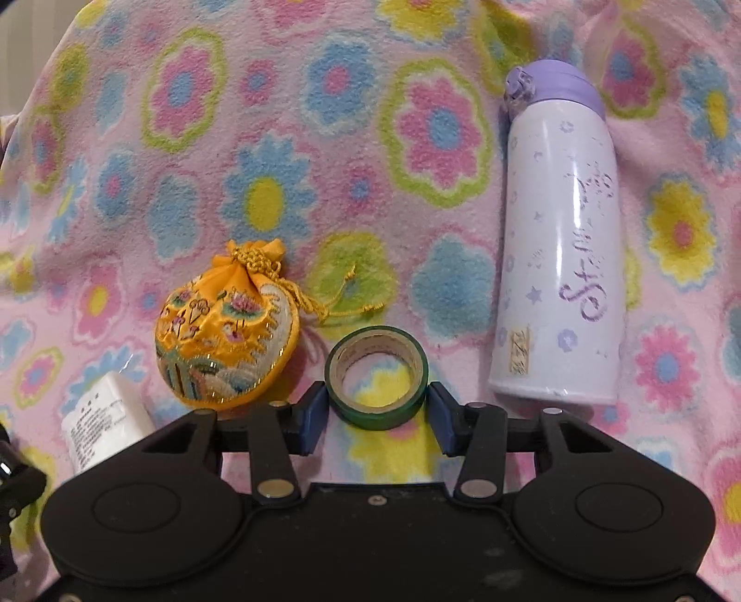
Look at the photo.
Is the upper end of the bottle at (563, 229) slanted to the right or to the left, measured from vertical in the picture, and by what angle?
0 deg
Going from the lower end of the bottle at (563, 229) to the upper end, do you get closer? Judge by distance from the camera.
no
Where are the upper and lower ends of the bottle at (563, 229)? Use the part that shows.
(547, 60) and (548, 400)
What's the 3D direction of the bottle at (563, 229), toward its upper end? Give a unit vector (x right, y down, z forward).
x=0.19, y=-0.97, z=0.16
